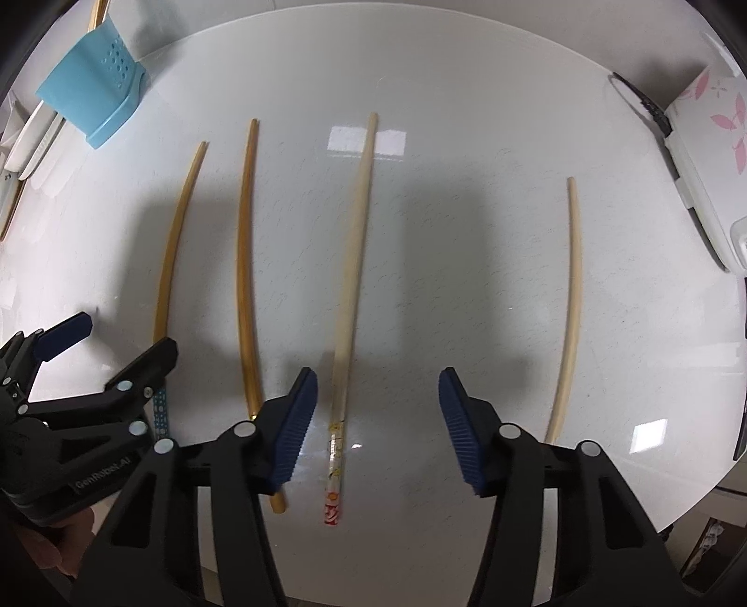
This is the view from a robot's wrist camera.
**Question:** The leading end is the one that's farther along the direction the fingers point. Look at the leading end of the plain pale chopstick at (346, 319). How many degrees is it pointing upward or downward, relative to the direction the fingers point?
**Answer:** 66 degrees upward

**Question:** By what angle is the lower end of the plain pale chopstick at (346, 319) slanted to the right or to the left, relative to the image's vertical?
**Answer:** 6 degrees to the left

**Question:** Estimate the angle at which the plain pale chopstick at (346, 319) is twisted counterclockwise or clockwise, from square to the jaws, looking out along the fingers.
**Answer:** 5 degrees clockwise

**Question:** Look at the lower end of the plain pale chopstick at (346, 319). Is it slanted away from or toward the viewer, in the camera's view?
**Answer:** toward the viewer

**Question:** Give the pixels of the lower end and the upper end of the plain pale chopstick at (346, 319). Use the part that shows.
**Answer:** (331, 525) and (373, 113)

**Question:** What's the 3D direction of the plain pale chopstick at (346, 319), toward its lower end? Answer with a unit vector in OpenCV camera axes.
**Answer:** (-0.09, 0.98, -0.16)

